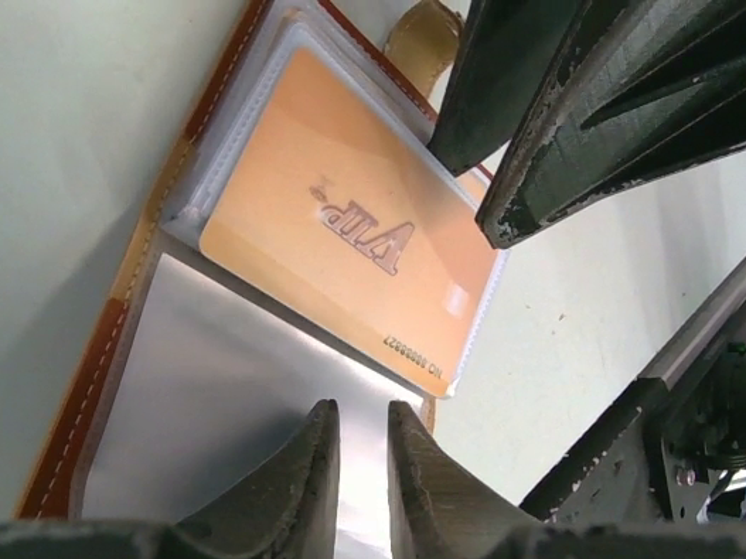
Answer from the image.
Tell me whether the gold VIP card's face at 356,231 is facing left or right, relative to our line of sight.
right

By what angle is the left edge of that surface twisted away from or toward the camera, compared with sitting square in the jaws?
toward by 40 degrees

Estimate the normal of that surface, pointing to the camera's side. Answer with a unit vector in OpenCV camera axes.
[0.65, -0.01, -0.76]

